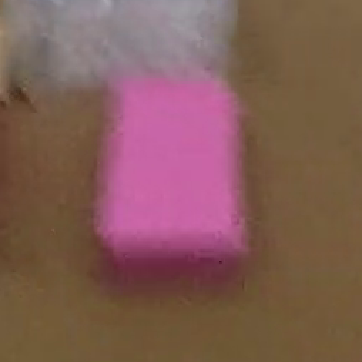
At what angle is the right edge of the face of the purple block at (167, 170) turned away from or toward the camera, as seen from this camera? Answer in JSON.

{"direction": "toward", "degrees": 5}

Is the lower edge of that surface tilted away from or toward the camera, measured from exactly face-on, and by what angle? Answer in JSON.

{"direction": "toward", "degrees": 48}

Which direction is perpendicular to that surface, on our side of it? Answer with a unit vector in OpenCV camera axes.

[-0.05, -0.73, -0.68]

